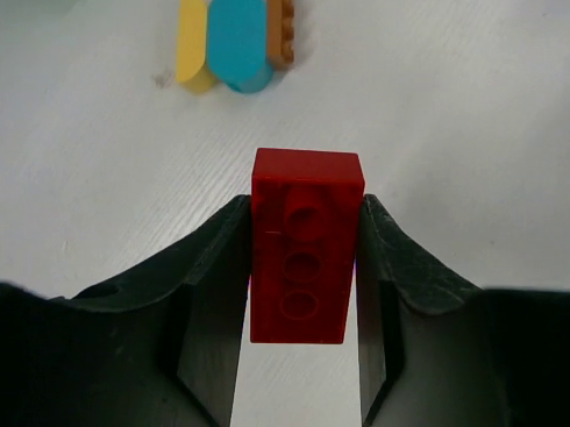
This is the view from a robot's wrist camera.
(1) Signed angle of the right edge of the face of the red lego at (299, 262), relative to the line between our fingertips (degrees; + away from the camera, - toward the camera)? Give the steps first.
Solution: Normal (right, down, forward): x=-0.06, y=0.55, z=-0.83
Line between the fingertips: x=1.00, y=0.01, z=-0.07
Result: 0
